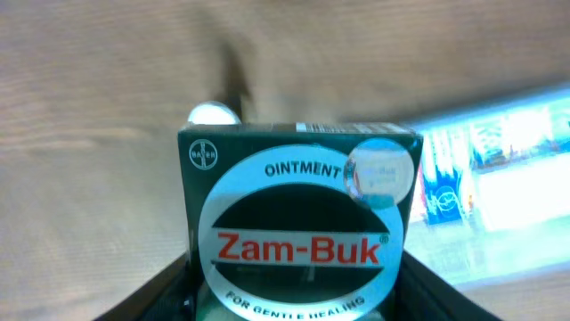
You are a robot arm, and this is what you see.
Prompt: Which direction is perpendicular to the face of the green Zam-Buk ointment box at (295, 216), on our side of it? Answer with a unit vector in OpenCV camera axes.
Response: [-0.03, 0.22, -0.97]

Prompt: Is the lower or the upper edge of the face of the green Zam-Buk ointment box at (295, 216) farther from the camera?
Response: lower

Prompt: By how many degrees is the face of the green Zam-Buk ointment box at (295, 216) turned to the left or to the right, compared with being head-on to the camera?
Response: 0 degrees

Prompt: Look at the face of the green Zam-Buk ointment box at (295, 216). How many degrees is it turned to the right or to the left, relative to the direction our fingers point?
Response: left by 2 degrees

